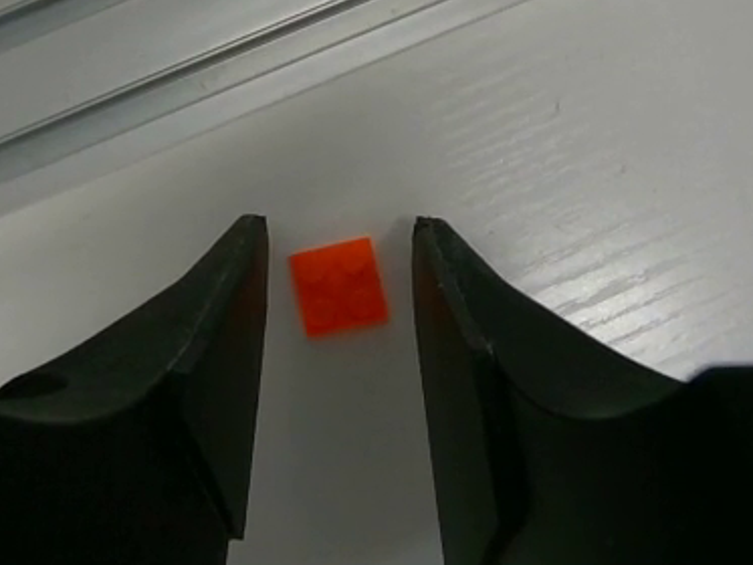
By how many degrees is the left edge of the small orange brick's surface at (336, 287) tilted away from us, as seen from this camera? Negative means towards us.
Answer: 3
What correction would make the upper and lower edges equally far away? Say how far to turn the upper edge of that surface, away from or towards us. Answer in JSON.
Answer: {"turn": "away", "degrees": 1}
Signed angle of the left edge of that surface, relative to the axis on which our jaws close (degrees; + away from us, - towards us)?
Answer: 3
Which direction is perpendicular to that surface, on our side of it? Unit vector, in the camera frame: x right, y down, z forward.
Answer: x=-0.01, y=0.01, z=-1.00
